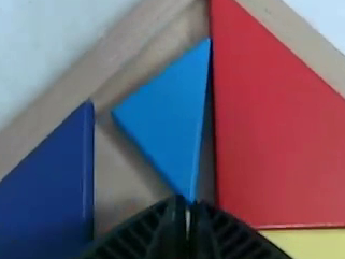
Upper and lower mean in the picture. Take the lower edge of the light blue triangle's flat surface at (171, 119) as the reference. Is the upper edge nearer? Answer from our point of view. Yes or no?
no
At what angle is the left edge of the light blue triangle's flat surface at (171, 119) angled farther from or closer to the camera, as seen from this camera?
3° farther
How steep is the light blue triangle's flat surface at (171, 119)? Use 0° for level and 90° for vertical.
2°
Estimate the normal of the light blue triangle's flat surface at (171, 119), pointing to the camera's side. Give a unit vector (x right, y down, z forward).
(-0.04, -0.16, -0.99)
